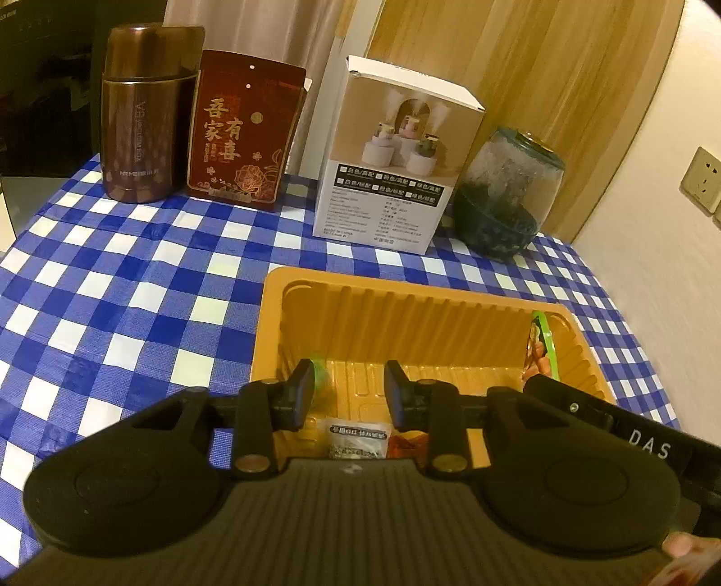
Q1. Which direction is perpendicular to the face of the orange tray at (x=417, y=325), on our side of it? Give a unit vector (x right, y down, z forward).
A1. x=0.15, y=0.50, z=-0.85

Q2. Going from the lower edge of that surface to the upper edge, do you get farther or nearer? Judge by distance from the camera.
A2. nearer

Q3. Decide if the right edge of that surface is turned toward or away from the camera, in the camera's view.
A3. away

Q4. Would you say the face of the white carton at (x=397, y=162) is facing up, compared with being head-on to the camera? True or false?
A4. false

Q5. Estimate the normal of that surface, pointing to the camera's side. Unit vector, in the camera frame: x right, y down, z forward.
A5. x=0.05, y=0.71, z=-0.70

